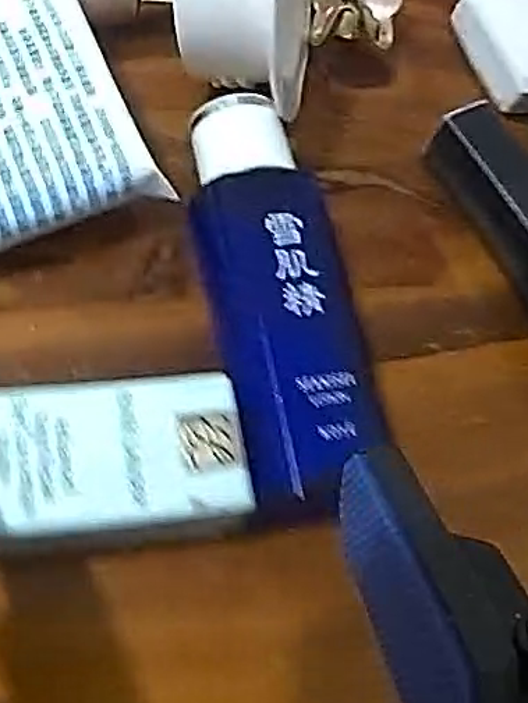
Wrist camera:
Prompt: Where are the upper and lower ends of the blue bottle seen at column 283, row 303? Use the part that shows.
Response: column 224, row 95 and column 336, row 512

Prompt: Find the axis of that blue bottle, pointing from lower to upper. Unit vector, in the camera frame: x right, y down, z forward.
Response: [-0.23, -0.92, 0.32]

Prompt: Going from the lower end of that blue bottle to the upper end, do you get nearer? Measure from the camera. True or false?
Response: False

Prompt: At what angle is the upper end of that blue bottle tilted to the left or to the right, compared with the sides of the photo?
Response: 15 degrees to the left

